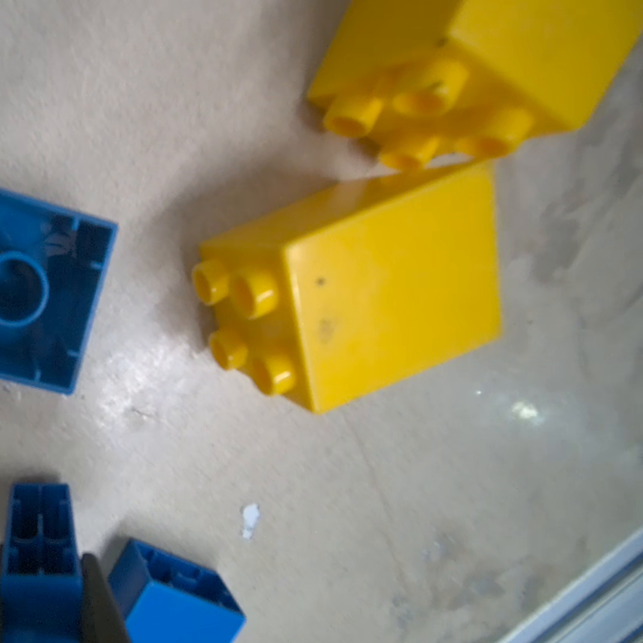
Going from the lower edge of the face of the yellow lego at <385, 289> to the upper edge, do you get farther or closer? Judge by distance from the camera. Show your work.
Normal (right, down, forward): (0.61, 0.18, -0.77)
Result: Closer.
